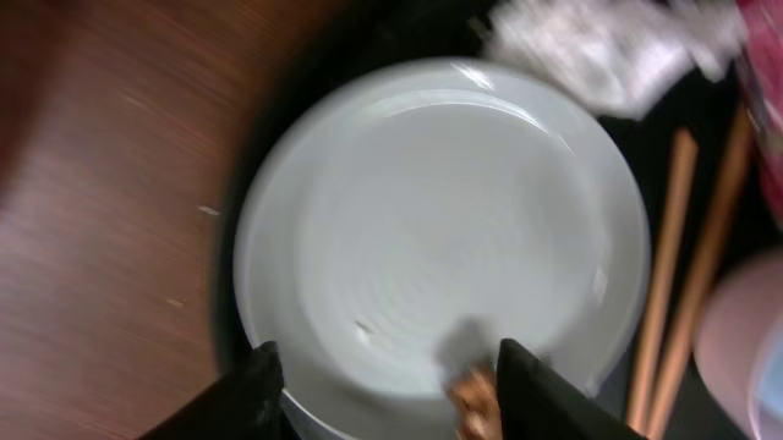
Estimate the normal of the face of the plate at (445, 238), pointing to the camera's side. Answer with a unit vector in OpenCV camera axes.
(0.10, 0.24, -0.96)
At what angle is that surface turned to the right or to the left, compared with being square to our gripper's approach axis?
6° to the right.
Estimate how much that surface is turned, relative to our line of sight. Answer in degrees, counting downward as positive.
17
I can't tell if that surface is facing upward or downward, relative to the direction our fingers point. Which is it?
Upward.
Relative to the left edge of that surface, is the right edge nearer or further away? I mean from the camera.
Further away.
